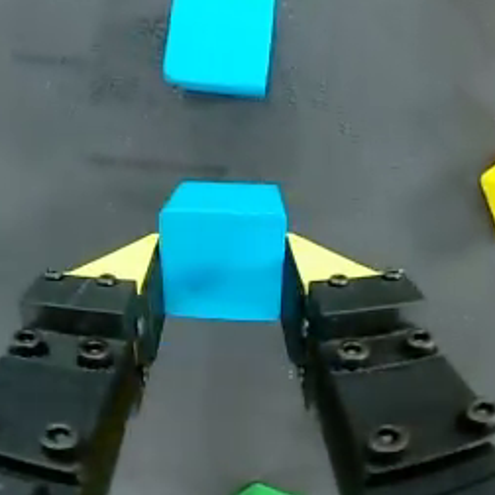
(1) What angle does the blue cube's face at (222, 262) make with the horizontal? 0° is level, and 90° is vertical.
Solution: 8°.
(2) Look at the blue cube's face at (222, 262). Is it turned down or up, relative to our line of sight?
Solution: Down.
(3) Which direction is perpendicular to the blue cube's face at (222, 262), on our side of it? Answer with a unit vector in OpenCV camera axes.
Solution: x=0.02, y=0.39, z=-0.92
